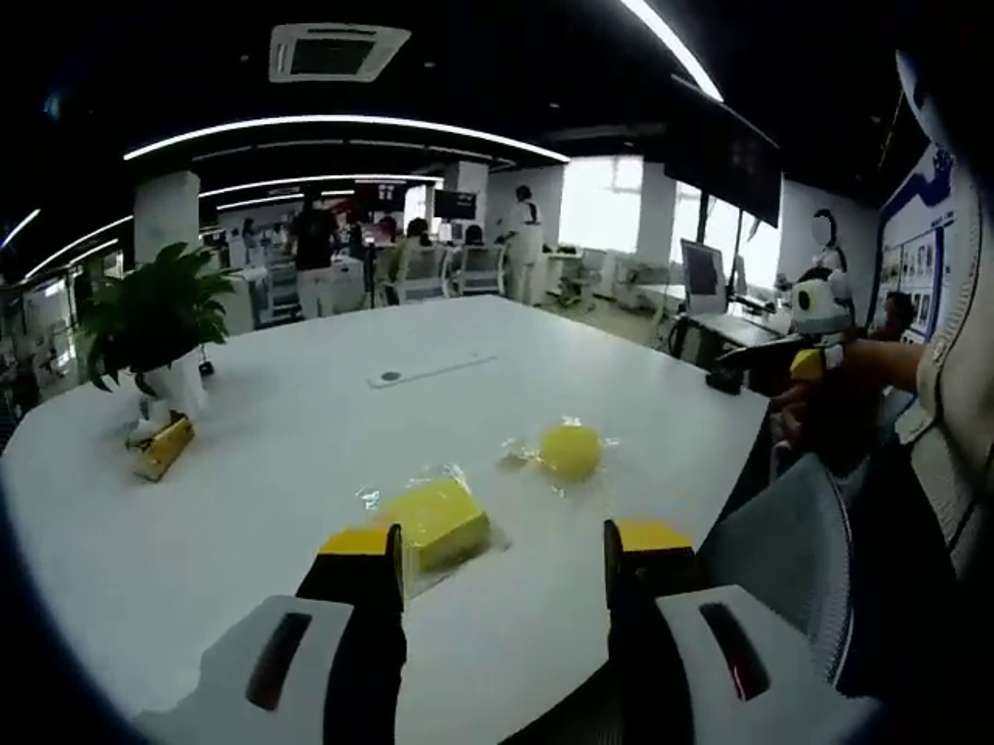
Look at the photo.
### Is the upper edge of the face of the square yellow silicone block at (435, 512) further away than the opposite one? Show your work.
Normal (right, down, forward): x=0.02, y=-0.92, z=-0.40
Result: yes

